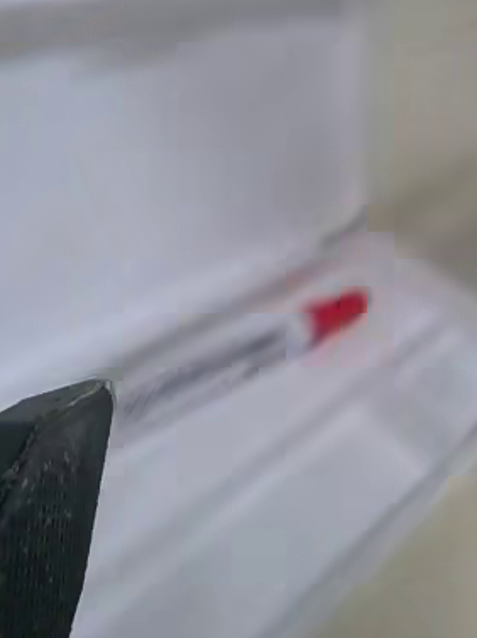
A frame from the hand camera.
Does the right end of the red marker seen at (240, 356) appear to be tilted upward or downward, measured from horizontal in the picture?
upward
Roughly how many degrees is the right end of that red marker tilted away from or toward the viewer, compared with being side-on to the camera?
35 deg away from the viewer
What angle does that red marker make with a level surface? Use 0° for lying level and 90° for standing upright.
1 deg
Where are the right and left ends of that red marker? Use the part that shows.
(368, 298) and (108, 415)
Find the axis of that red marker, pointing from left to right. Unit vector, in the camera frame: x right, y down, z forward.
x=0.76, y=-0.31, z=0.57
